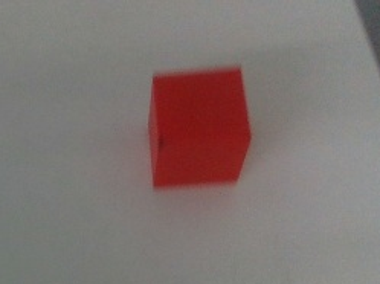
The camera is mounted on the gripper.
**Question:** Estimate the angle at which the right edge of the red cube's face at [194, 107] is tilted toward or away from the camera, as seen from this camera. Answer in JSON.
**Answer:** {"direction": "away", "degrees": 7}

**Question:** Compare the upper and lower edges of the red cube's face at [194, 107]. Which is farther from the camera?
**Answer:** upper

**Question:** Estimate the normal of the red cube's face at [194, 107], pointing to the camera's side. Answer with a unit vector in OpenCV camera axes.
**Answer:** (0.10, -0.54, -0.83)

